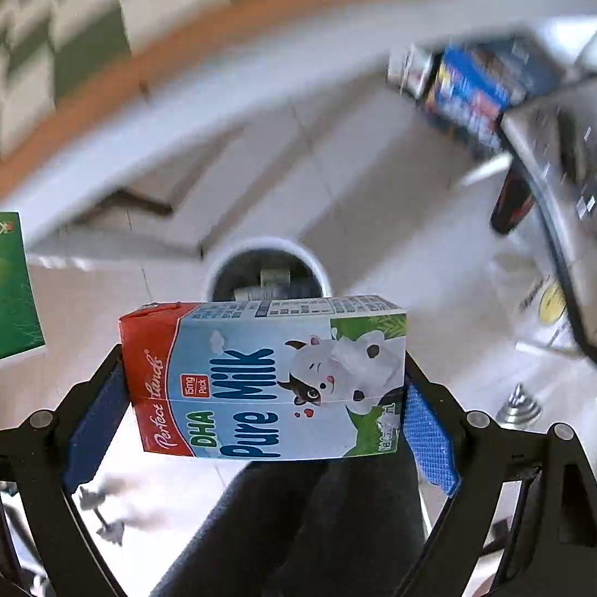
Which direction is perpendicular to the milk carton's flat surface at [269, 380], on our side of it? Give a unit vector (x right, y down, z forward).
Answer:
[0.01, 0.15, -0.99]
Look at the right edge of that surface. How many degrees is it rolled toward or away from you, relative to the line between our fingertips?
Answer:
toward me by 6 degrees
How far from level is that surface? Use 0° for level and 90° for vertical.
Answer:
10 degrees
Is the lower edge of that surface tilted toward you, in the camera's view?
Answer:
no
